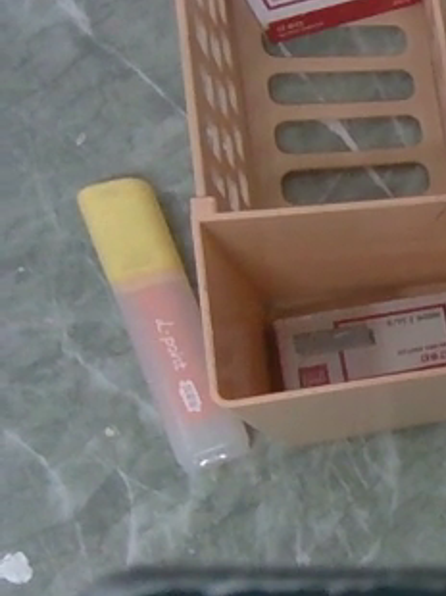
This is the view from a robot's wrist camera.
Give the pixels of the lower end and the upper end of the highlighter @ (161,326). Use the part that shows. (207,465) and (113,179)
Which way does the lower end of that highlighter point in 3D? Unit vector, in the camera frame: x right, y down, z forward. x=0.24, y=0.92, z=-0.32
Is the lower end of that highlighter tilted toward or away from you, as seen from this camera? toward me
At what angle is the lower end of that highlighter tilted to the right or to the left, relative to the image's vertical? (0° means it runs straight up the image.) to the right by 18°
